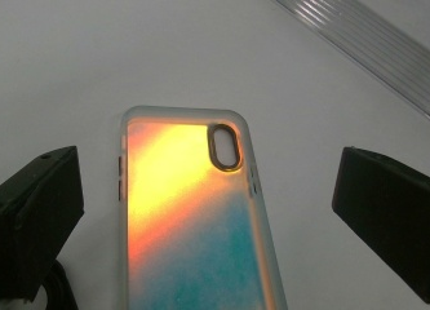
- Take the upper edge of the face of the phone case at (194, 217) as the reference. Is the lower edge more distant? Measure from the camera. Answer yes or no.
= No
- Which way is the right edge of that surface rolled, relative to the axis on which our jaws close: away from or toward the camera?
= Away from the camera
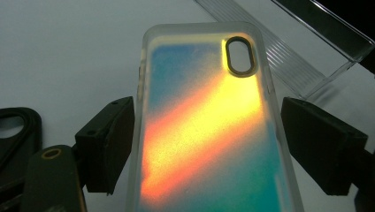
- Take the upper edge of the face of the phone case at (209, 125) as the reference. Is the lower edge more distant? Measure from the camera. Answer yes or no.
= No
